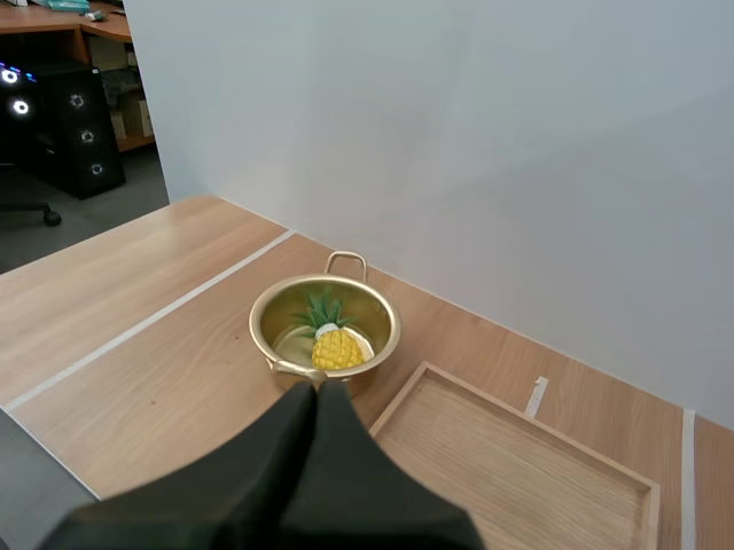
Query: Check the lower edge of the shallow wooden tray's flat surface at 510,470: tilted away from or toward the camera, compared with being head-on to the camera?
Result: Toward the camera
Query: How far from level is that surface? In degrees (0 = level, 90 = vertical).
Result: 0°
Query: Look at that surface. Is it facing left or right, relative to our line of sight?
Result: Right
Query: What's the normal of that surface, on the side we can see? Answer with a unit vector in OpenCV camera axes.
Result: (0.10, -0.79, -0.60)
